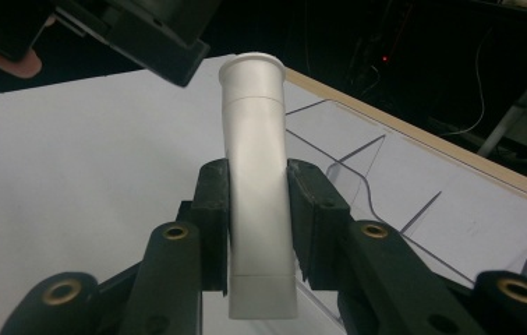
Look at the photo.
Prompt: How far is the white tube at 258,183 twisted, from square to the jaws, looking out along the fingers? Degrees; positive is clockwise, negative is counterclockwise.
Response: -2

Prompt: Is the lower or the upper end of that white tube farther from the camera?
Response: The upper end

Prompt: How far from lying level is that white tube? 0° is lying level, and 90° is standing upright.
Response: 33°

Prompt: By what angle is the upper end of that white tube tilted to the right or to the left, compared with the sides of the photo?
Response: To the left by 3°

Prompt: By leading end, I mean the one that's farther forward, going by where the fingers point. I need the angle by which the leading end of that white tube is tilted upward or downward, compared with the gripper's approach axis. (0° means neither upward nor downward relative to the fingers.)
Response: Upward by 53°

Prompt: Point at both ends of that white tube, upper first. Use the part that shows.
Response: 251,53 and 266,318

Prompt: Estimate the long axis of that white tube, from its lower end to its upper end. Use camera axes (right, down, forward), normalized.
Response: [-0.06, -0.95, 0.32]

